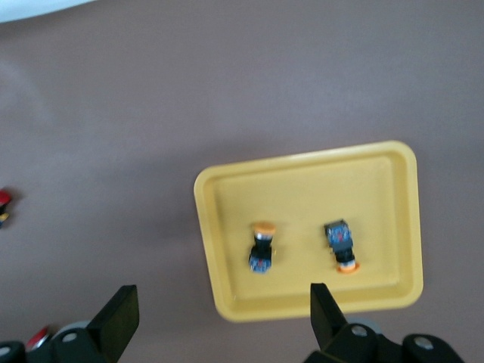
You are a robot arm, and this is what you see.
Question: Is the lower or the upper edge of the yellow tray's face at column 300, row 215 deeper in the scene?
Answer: the lower edge

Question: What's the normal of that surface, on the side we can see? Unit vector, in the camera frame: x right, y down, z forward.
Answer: (-0.10, 0.18, -0.98)

